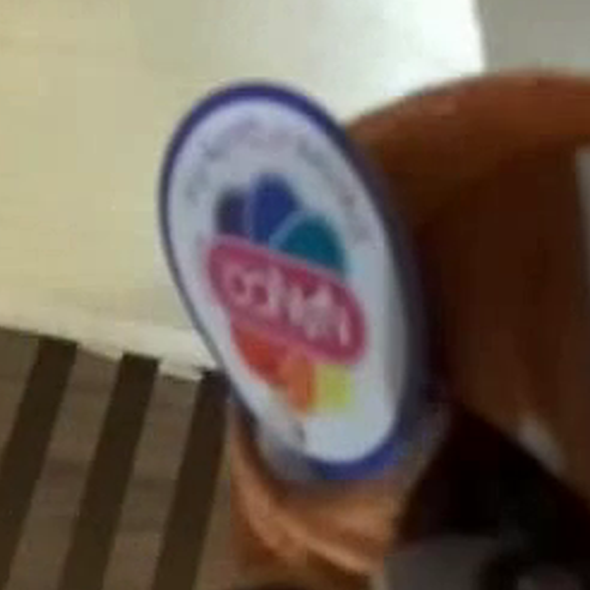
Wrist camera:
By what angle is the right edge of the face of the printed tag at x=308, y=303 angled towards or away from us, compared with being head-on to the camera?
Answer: towards us by 41 degrees
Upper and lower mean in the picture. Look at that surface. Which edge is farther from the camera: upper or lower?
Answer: the lower edge
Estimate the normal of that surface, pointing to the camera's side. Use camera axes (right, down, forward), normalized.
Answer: (-0.64, 0.26, -0.73)
